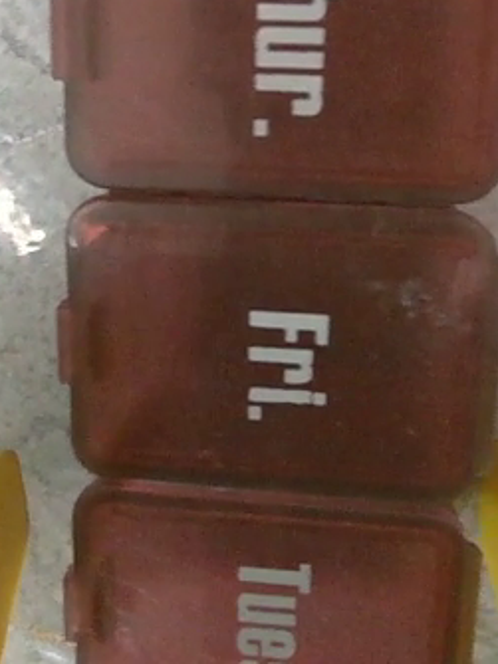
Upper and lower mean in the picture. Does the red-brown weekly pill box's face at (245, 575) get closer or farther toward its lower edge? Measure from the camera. farther
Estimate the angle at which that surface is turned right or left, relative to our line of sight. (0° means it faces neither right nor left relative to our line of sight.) left by 8°
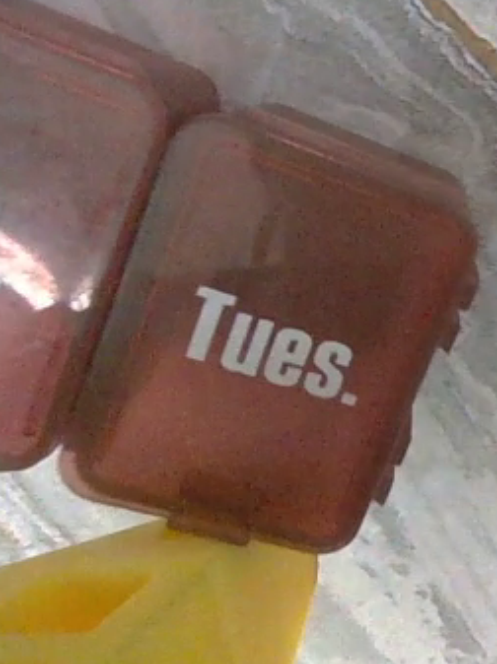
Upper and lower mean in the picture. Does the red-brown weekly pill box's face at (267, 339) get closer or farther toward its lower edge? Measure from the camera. farther
